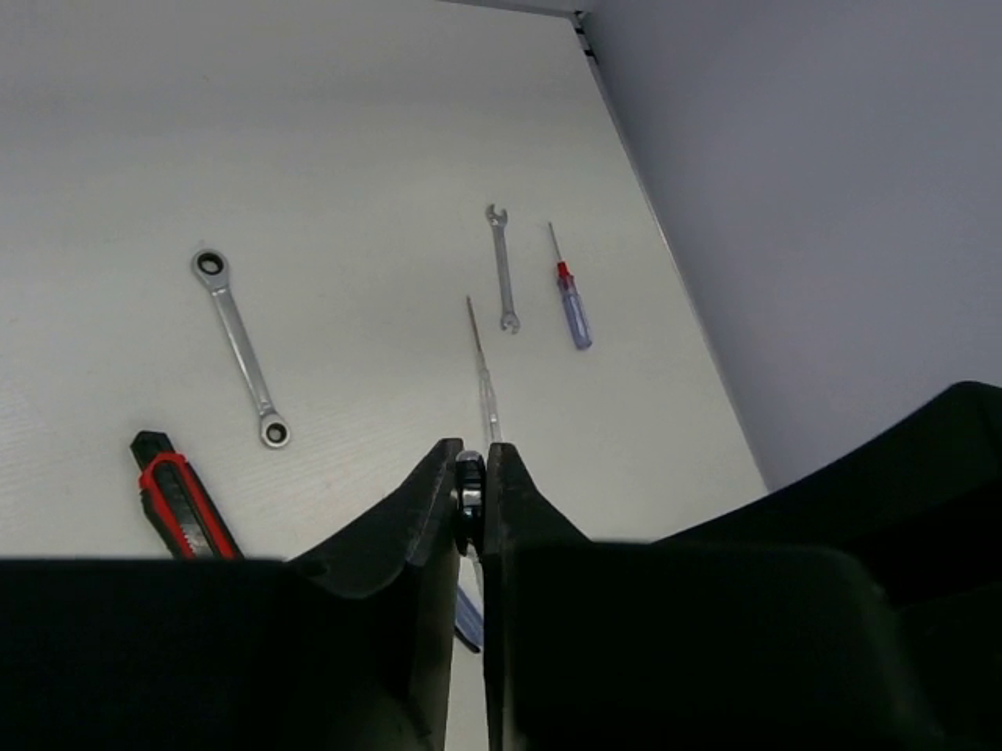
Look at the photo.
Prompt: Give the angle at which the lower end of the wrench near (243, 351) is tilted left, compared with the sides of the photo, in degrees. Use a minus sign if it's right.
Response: -21

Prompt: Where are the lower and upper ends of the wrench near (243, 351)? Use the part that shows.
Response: (280, 448) and (205, 248)

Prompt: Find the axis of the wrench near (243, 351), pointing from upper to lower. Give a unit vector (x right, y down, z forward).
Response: [0.37, 0.93, -0.05]

